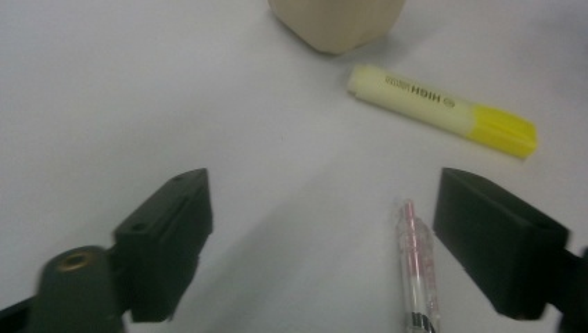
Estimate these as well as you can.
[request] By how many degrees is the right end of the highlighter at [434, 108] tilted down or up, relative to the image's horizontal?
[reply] Down by 19°
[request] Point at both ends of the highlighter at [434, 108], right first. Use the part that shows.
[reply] [538, 144] and [348, 78]
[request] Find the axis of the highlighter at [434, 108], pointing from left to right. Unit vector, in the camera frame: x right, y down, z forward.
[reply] (0.94, 0.34, -0.07)
